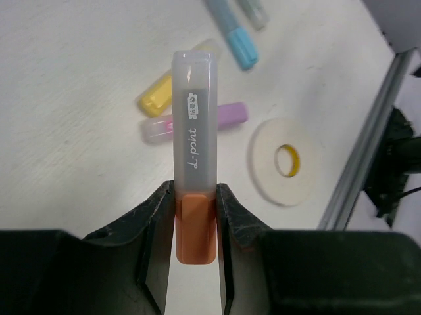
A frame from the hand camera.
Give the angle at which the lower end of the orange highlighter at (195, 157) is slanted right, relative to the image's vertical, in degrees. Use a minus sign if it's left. 1
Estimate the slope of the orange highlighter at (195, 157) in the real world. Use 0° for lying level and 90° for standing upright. 10 deg
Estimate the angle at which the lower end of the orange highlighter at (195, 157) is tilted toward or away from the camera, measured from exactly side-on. 3 deg away
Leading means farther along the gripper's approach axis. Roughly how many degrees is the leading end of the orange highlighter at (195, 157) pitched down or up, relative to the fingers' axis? 42 deg up
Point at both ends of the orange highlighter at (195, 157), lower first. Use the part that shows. (196, 264) and (193, 50)
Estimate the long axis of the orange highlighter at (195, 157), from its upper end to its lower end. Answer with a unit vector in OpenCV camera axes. (0.01, 1.00, 0.04)
